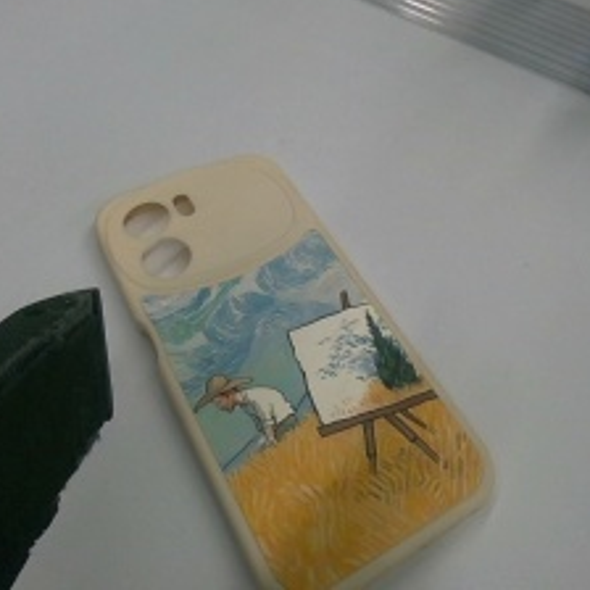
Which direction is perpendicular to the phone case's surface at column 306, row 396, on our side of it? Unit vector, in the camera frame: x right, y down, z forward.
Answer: (0.03, -0.56, -0.82)
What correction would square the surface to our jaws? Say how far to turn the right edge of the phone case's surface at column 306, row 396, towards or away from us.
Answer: Turn it towards us by 4°.
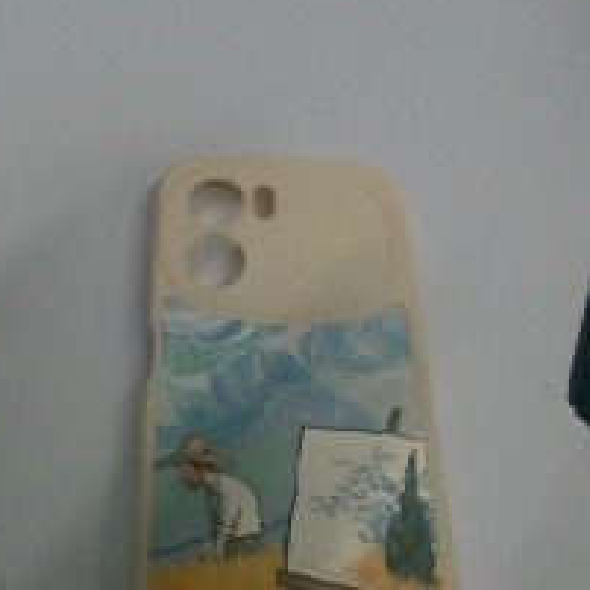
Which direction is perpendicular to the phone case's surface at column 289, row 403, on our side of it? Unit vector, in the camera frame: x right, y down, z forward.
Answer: (0.17, -0.40, -0.90)
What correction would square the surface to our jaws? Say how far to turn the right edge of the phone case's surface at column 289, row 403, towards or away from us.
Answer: Turn it towards us by 3°.
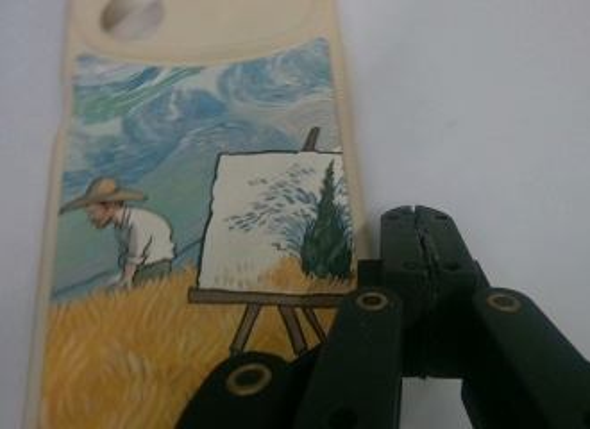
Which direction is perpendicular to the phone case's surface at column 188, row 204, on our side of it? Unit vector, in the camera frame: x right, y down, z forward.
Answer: (-0.11, -0.31, -0.94)
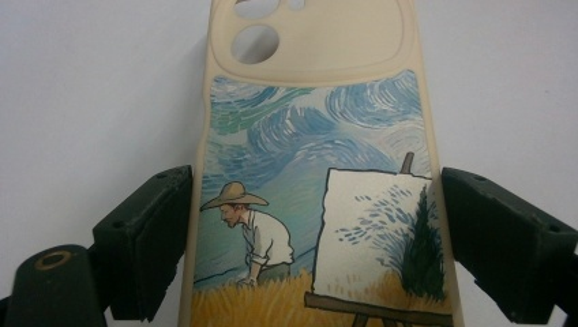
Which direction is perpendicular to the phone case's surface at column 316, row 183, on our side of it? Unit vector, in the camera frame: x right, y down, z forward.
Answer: (-0.04, -0.32, -0.95)
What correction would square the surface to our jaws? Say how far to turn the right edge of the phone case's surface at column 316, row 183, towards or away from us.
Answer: Turn it away from us by 2°.
